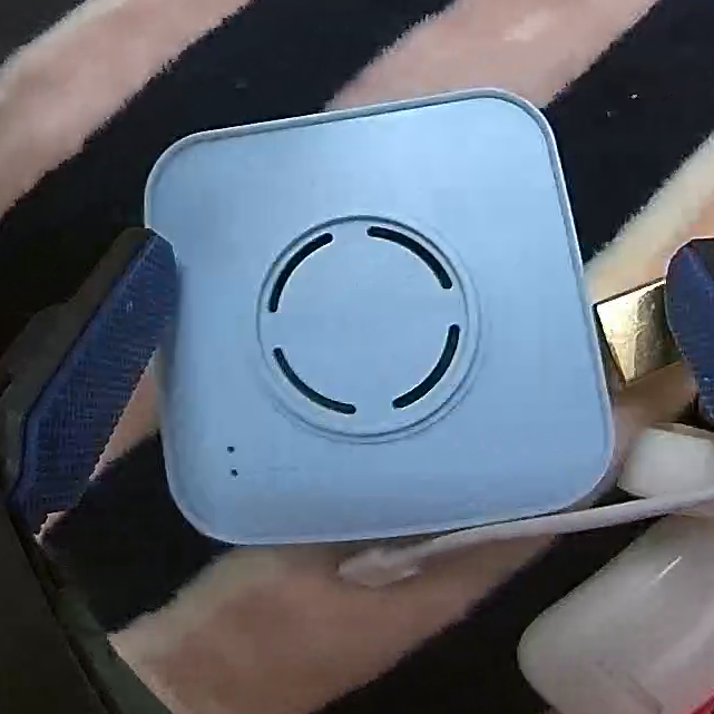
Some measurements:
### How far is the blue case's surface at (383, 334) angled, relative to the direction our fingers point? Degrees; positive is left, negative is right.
7

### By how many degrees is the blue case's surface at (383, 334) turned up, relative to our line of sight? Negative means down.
2

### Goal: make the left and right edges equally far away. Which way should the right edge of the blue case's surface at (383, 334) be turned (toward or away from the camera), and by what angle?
Turn it 7 degrees away from the camera.

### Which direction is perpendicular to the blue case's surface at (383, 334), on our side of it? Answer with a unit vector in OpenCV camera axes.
[-0.16, -0.01, -0.99]

